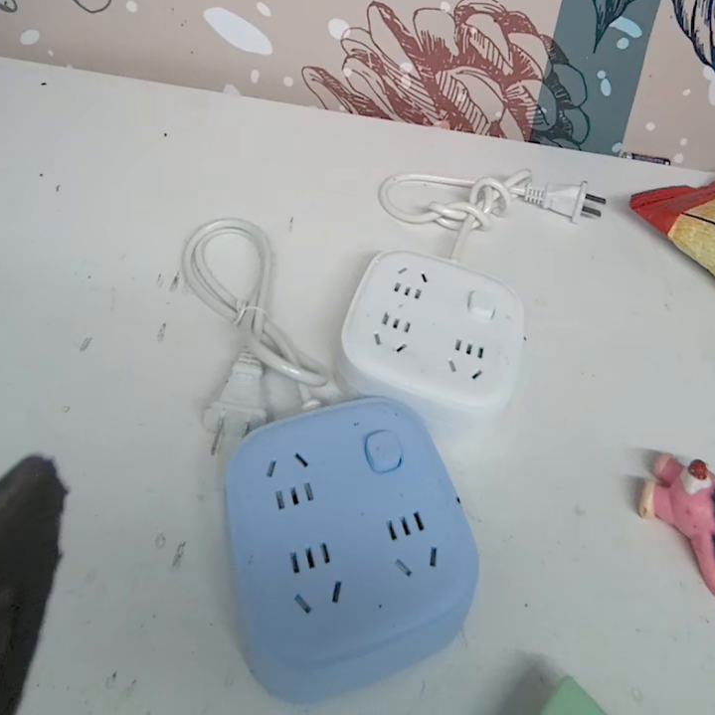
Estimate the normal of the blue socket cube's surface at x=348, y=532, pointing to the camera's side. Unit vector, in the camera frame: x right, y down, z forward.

(0.12, -0.63, -0.77)

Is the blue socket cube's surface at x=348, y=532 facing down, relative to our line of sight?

no

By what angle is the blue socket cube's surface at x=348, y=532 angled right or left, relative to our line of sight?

7° right

